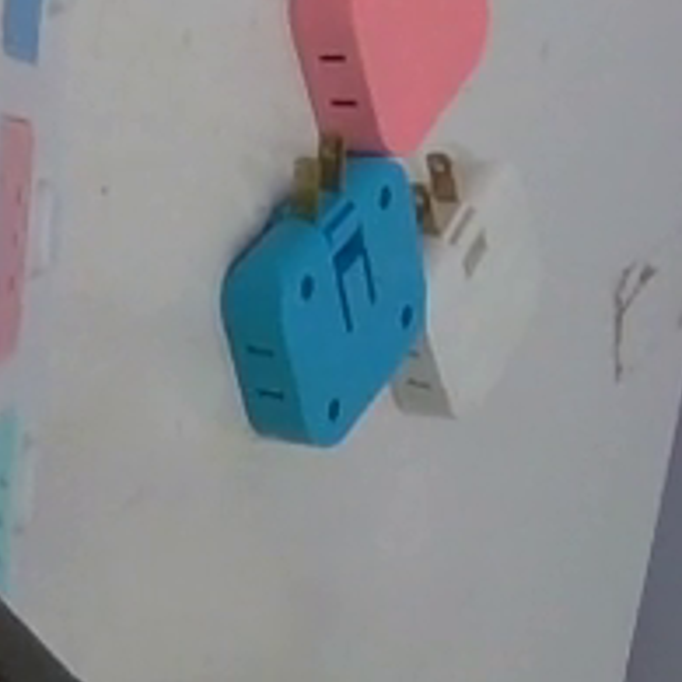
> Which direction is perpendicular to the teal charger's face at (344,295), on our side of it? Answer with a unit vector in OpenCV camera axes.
[0.87, 0.11, -0.48]
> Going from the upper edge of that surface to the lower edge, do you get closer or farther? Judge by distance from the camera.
farther
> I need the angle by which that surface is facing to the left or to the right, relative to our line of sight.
61° right
